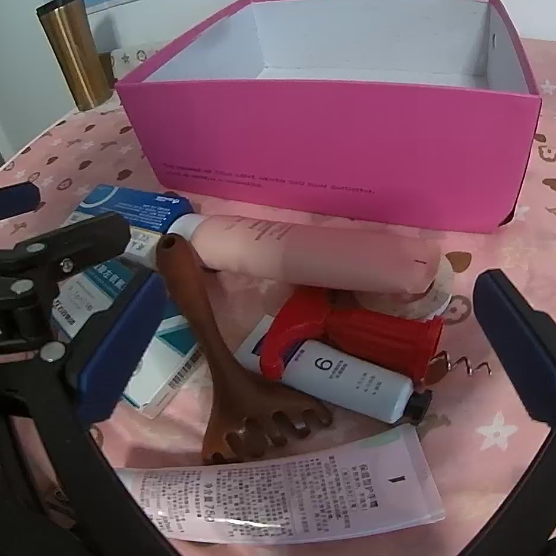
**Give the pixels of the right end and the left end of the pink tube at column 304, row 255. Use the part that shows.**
column 442, row 270 and column 167, row 230

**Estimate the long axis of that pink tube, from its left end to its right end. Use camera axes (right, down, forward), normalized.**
x=0.94, y=0.16, z=-0.29

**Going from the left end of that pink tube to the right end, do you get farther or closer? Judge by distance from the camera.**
closer

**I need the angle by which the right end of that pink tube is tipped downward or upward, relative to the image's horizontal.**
down by 8°

